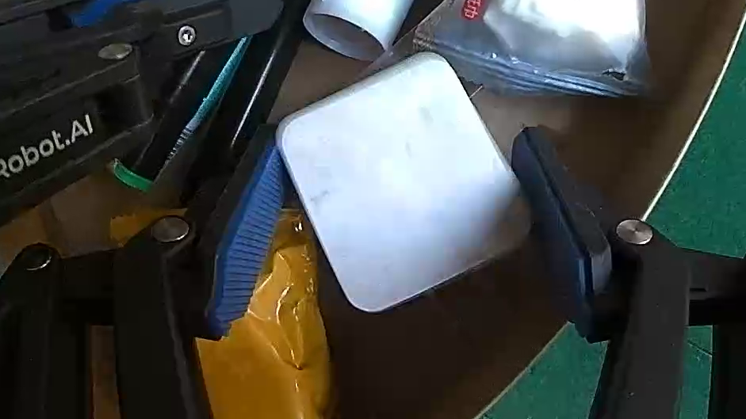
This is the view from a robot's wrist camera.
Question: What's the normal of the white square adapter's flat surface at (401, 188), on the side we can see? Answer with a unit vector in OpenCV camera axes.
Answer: x=-0.04, y=-0.14, z=-0.99

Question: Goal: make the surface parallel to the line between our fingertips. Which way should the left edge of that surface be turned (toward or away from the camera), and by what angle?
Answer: 0 degrees

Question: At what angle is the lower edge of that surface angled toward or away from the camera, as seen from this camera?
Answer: 11 degrees toward the camera

